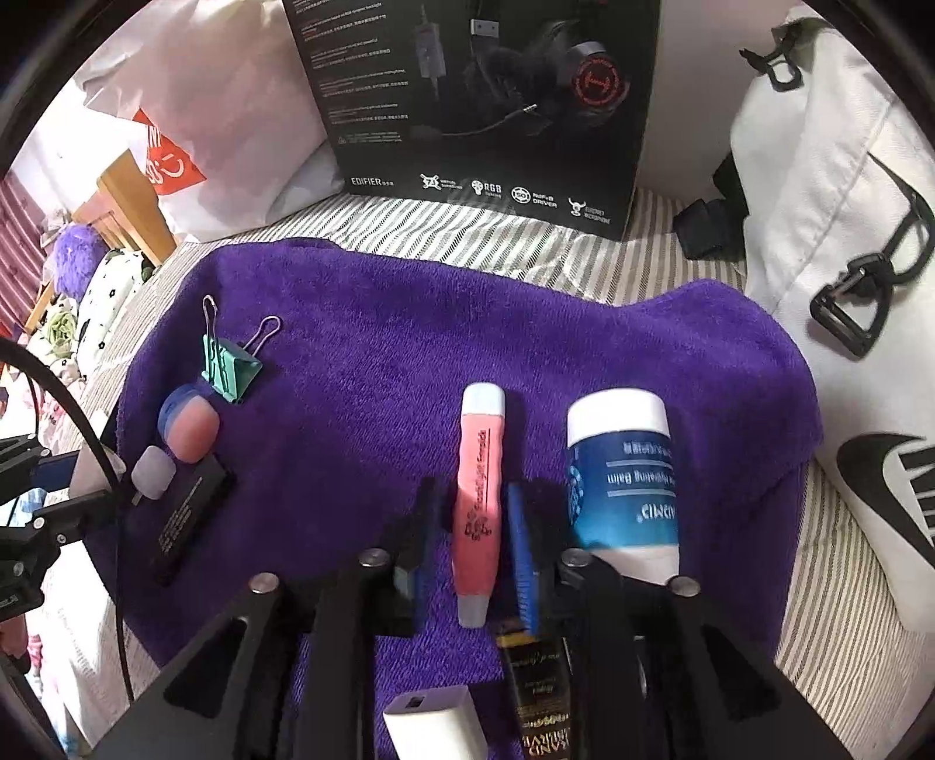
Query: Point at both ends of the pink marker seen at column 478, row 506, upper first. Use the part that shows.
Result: column 485, row 383 and column 470, row 627
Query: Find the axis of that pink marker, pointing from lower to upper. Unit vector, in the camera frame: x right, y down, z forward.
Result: x=0.07, y=-0.88, z=0.48
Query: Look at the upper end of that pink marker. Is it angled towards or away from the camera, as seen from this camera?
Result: Away.
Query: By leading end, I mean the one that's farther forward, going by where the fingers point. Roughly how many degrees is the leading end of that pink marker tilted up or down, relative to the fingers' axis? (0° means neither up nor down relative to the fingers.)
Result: 49 deg up.
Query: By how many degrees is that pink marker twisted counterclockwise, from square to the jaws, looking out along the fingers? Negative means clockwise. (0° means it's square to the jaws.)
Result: -5
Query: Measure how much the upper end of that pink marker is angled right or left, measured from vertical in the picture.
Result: 3 deg right.
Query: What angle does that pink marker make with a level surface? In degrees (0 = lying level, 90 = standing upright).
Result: 2 deg.
